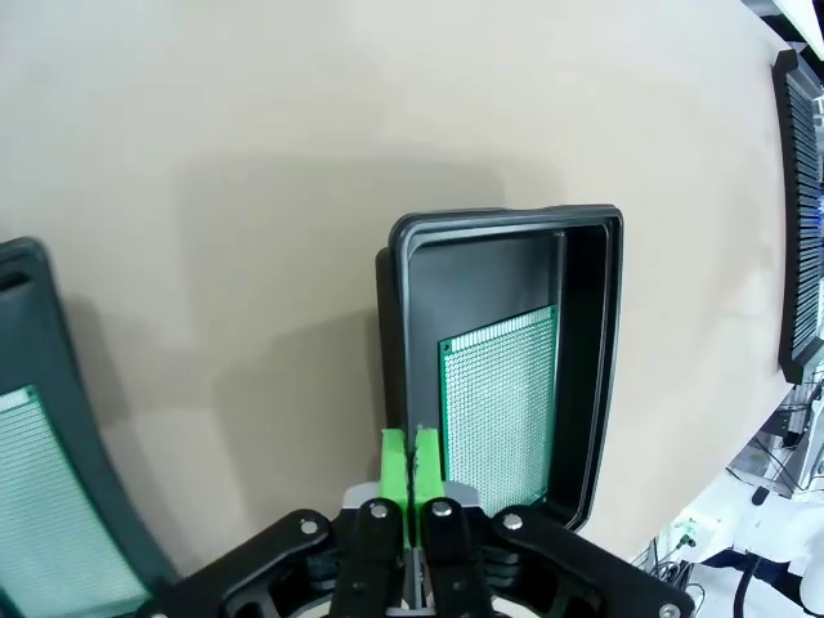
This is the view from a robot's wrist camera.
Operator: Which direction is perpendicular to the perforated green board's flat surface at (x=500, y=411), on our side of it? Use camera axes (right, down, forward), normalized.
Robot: [0.53, 0.20, -0.82]
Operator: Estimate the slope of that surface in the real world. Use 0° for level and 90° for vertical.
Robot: 5°.
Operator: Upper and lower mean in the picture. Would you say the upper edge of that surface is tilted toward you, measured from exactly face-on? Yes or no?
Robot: Yes.
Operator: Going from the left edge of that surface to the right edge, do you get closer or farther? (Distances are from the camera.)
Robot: Farther.
